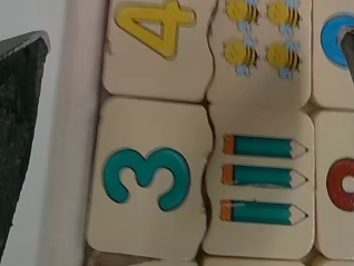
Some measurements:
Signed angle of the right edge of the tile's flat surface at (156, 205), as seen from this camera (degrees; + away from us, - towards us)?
0
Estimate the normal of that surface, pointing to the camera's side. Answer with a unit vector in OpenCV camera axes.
(0.04, 0.03, -1.00)
